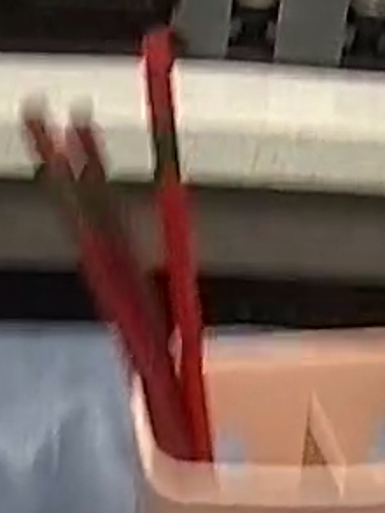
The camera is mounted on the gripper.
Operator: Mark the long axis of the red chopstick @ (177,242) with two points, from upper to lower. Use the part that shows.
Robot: (155,29) and (204,456)
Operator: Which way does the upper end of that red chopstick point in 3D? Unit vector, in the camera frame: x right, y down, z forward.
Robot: (-0.10, -0.90, -0.41)
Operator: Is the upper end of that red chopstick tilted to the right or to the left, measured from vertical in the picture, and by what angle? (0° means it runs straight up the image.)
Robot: 7 degrees left
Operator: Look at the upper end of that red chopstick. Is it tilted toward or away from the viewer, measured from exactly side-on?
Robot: toward
